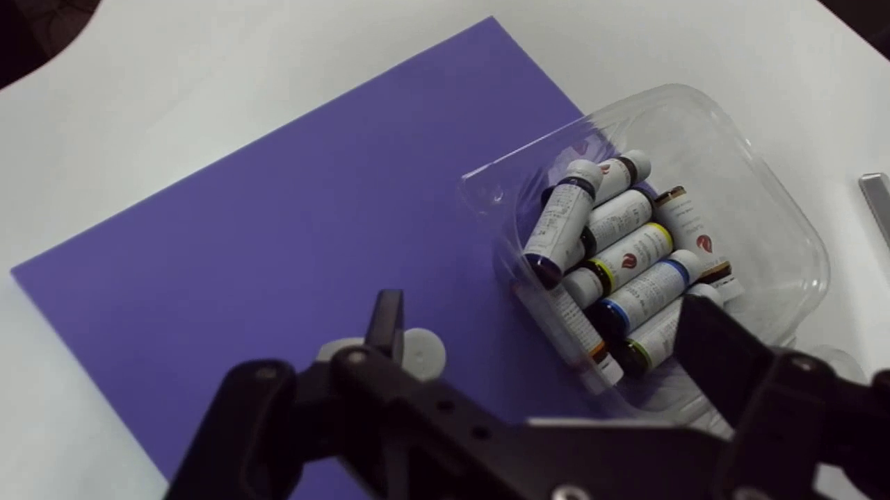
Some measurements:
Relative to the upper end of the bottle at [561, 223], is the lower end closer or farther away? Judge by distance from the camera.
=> Closer.
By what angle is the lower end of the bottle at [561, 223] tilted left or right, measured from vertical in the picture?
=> Left by 24°.
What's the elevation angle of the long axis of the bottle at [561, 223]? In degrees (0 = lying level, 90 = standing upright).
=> 0°.
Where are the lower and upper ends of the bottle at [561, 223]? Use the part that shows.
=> [535, 284] and [589, 161]
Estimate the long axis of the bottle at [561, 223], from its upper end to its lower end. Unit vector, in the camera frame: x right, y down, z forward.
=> (-0.44, 0.79, -0.43)
